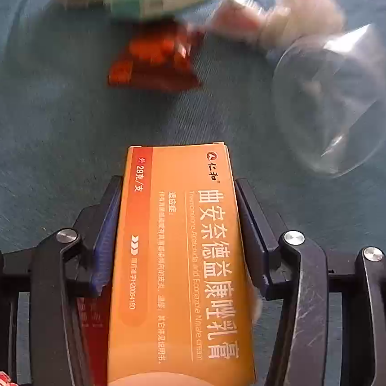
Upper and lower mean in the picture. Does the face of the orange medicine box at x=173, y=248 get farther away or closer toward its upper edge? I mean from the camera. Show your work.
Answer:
Normal (right, down, forward): x=0.03, y=-0.53, z=-0.85
Result: farther away
